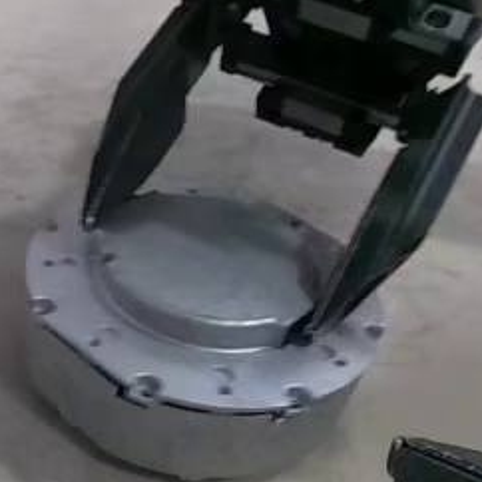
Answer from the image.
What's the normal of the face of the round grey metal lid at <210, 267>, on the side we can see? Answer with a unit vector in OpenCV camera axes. [0.19, -0.82, -0.53]
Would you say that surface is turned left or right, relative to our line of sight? Right
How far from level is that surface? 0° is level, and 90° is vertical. 3 degrees
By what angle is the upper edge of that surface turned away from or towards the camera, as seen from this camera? 55 degrees away from the camera
